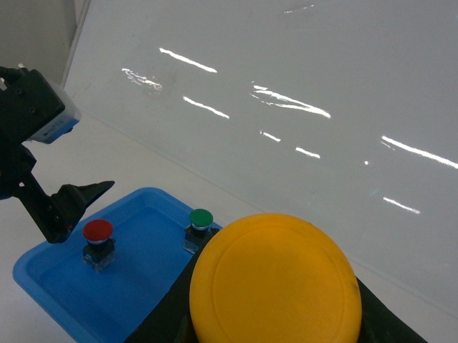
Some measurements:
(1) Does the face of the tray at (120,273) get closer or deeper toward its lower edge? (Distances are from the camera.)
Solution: Closer
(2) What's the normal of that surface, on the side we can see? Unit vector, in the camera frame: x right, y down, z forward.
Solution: x=0.20, y=-0.82, z=-0.54
